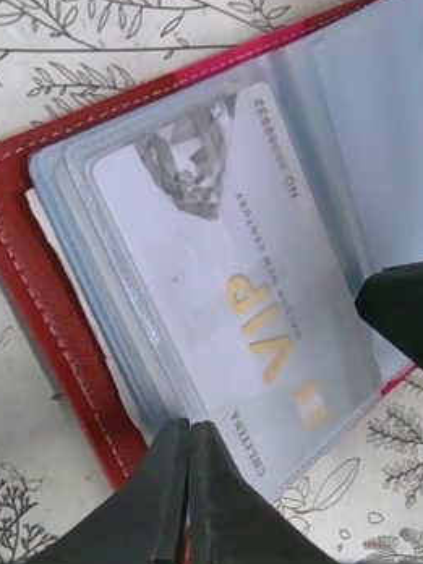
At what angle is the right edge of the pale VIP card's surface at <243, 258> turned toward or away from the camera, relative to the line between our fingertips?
35 degrees away from the camera.
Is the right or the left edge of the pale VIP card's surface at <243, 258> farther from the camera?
The right edge.
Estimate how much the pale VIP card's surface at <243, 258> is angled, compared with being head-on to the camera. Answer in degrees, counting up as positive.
5
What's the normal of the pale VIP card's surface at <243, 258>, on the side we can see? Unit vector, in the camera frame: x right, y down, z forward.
x=0.59, y=-0.04, z=-0.81
